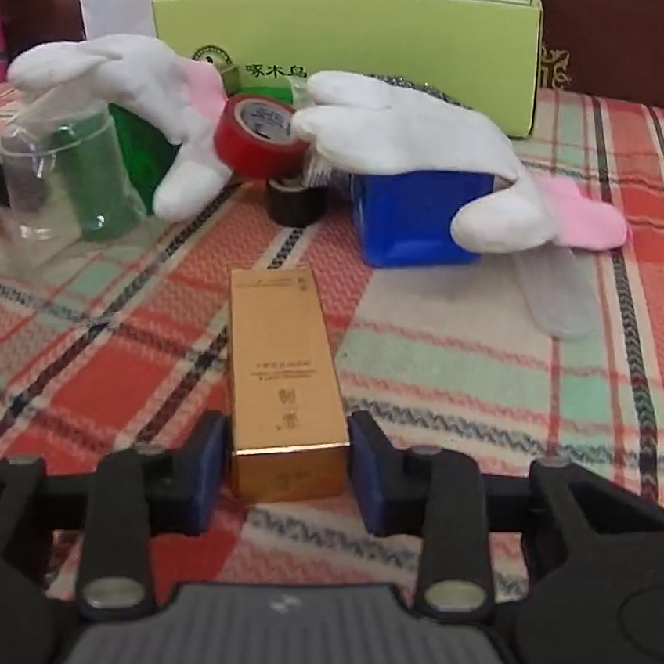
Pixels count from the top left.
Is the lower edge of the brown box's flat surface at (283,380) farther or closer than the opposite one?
Closer.
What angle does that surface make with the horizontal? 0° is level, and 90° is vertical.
1°.
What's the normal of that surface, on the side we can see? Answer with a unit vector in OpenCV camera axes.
(0.02, -0.78, -0.63)
